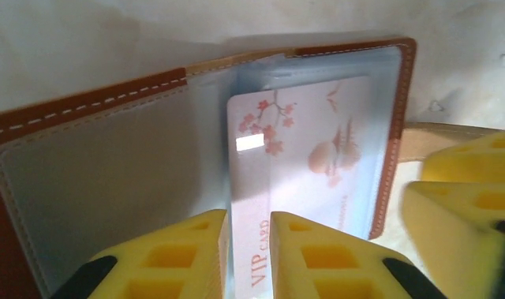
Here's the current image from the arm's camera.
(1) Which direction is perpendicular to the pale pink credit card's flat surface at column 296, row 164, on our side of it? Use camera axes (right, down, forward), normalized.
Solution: x=0.44, y=0.44, z=-0.79
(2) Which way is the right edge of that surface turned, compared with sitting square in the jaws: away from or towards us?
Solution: away
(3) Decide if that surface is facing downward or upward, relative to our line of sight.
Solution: down
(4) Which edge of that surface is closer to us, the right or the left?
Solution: left
